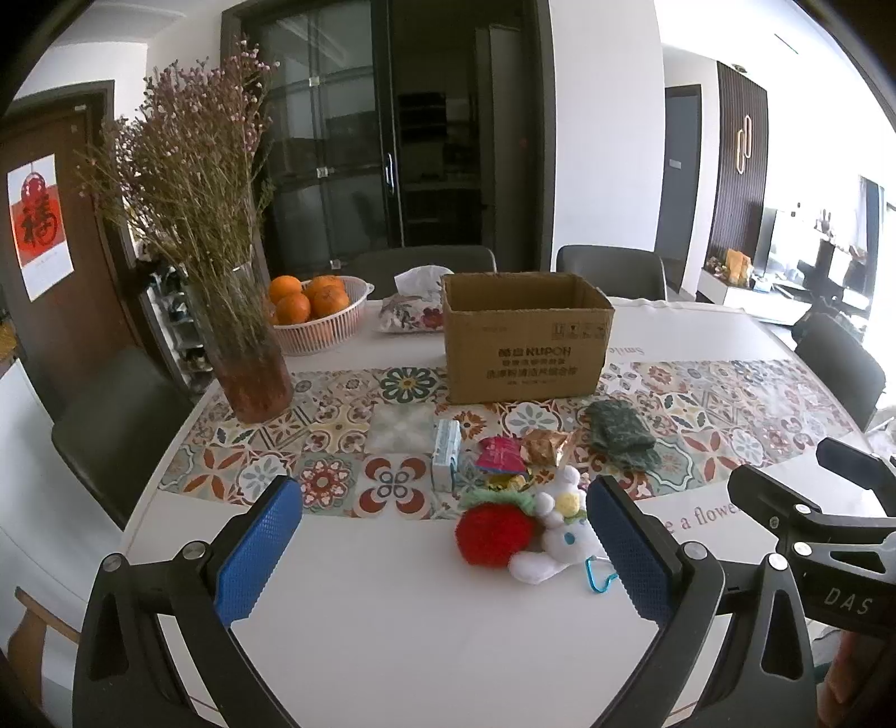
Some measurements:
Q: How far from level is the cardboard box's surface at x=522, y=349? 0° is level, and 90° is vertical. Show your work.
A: Normal (right, down, forward): (0.04, 0.57, -0.82)
Up: (-0.04, -0.82, -0.57)
Result: 90°
